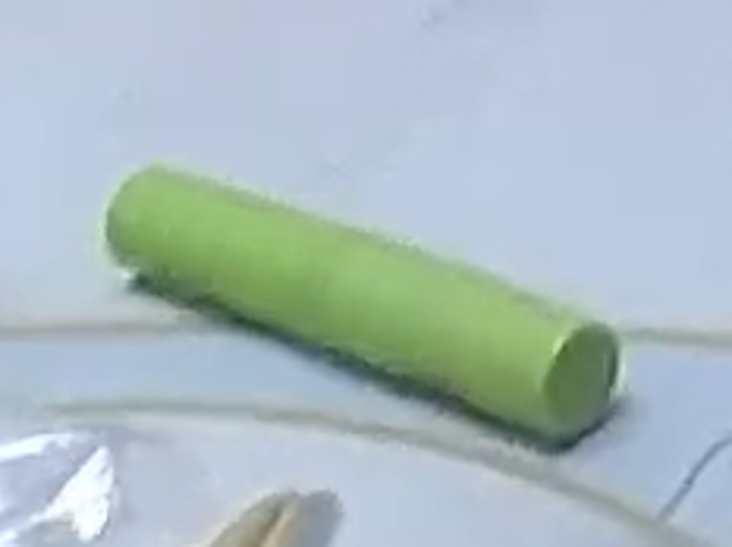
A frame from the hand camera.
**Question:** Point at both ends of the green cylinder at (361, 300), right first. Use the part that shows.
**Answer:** (611, 402) and (108, 207)

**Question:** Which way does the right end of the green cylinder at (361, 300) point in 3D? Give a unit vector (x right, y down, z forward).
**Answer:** x=0.74, y=0.29, z=-0.60

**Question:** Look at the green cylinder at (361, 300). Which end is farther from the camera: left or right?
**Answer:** Left

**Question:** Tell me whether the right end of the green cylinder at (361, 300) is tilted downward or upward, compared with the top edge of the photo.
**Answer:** Down

